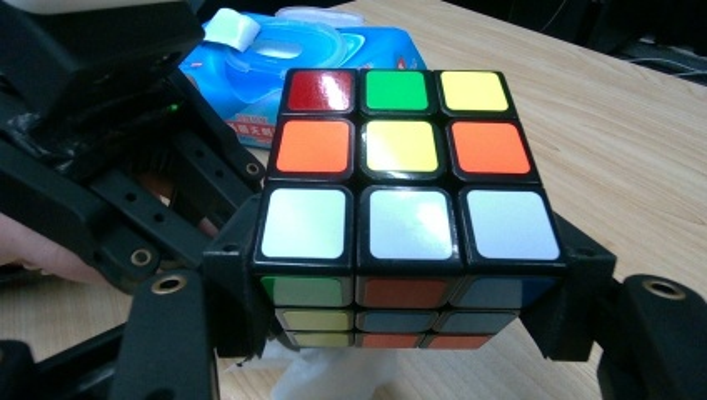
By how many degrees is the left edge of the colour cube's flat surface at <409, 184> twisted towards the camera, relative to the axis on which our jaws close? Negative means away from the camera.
-1
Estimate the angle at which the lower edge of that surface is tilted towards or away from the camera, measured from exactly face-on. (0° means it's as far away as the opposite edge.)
Towards the camera by 36°.
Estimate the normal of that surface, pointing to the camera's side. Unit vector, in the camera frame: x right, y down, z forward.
(-0.01, -0.55, -0.83)
